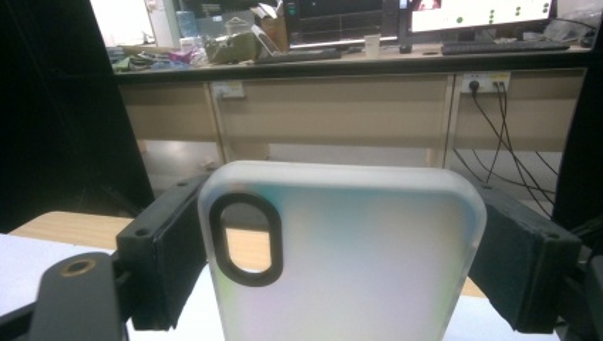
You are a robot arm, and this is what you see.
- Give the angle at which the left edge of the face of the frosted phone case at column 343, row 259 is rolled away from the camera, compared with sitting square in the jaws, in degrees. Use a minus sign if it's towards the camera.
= 4
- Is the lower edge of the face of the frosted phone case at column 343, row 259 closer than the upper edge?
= no
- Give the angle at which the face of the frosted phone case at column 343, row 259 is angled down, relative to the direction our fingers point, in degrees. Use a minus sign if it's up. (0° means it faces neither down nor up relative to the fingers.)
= 6
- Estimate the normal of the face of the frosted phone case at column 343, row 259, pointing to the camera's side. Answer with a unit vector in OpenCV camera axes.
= (-0.07, 0.40, -0.91)
